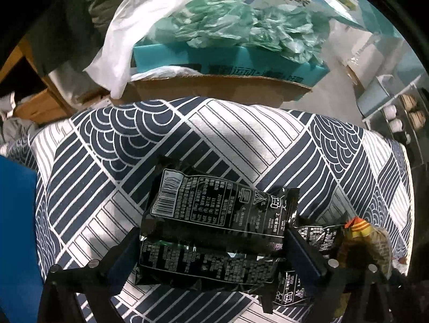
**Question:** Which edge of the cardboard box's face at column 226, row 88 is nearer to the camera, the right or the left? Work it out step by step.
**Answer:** Normal (right, down, forward): (0.17, 0.93, -0.34)
Result: The left edge.

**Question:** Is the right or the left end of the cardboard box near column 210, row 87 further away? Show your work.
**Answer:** Ends: right column 309, row 101; left column 111, row 96
Axis, left to right (right, down, forward): (0.97, -0.08, 0.25)
Result: The right end.

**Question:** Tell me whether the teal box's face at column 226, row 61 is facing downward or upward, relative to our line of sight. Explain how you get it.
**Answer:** Normal (right, down, forward): (0.14, 0.95, -0.29)
Result: Downward.

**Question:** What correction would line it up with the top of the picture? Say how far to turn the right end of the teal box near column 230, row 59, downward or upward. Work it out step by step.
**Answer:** Ends: right column 325, row 85; left column 131, row 62
Result: Turn it upward by 7°.

